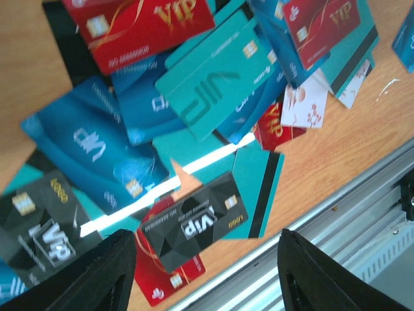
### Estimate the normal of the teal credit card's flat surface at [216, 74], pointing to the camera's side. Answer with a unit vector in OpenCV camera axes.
[0.39, 0.21, -0.90]

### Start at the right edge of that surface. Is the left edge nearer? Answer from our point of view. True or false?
true

